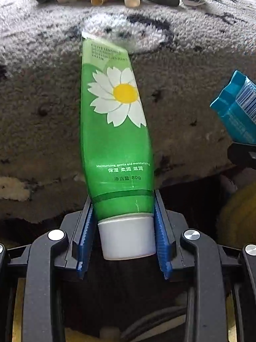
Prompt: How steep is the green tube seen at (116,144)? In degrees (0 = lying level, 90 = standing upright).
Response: 6 degrees

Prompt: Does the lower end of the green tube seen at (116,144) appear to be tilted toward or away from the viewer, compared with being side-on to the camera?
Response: Toward

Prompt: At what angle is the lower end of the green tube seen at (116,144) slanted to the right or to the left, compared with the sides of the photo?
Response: 8 degrees right

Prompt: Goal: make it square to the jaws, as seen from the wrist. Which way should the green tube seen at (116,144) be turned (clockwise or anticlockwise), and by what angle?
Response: Turn it 11 degrees clockwise

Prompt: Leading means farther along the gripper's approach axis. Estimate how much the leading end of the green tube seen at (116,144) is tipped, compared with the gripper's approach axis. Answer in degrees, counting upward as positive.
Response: 47

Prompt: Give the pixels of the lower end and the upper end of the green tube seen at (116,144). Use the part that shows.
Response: (132,258) and (101,30)

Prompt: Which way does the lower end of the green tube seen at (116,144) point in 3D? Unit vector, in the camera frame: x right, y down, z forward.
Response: x=0.14, y=0.93, z=-0.35

